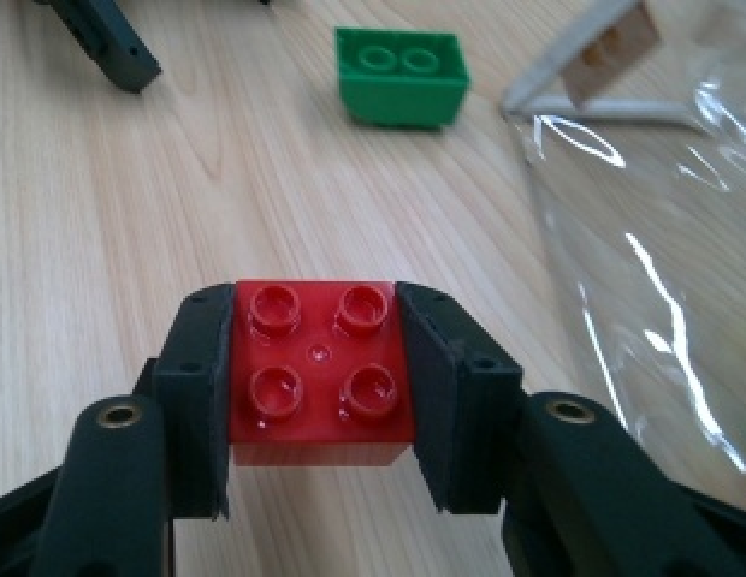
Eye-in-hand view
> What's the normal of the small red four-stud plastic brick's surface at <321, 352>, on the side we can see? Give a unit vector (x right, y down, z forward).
[0.21, -0.48, -0.85]
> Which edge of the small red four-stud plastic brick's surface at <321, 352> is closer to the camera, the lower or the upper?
lower
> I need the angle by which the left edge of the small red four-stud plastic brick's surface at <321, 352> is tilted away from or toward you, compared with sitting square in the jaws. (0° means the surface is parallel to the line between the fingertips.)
toward by 2 degrees
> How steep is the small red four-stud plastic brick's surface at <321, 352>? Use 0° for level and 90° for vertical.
3 degrees
